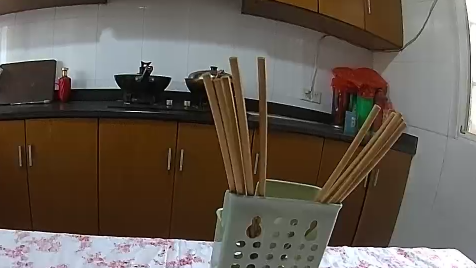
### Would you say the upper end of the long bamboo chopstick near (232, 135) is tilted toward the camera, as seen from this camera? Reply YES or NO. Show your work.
Ends: upper (220, 76); lower (241, 194)
Axis, lower to upper (right, down, forward): (-0.13, -0.87, -0.47)
Result: YES

